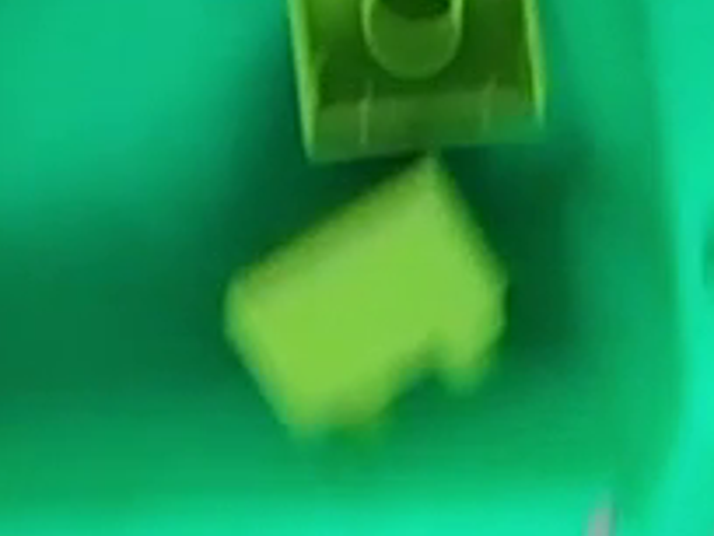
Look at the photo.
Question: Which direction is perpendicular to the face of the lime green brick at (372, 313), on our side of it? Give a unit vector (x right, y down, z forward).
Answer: (0.06, 0.26, -0.97)

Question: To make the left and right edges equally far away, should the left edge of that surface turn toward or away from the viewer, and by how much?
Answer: turn it 4 degrees away from the viewer

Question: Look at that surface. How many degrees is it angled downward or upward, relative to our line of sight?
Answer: 17 degrees down

